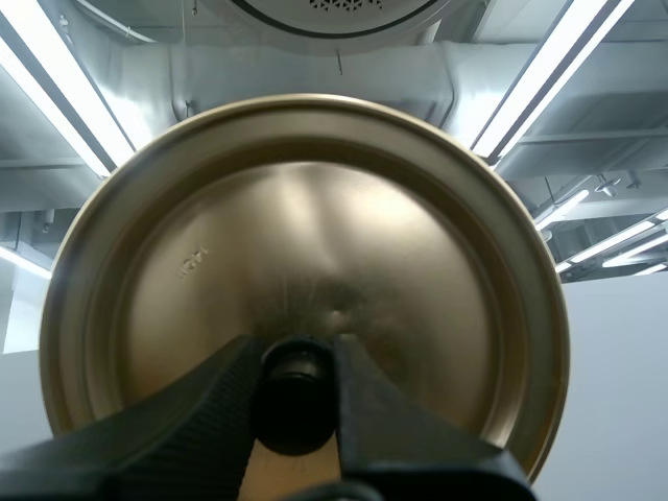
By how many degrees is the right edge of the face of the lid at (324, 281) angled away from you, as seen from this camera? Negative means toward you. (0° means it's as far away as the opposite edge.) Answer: -3
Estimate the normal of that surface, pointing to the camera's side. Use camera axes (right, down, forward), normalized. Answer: x=-0.02, y=0.05, z=-1.00
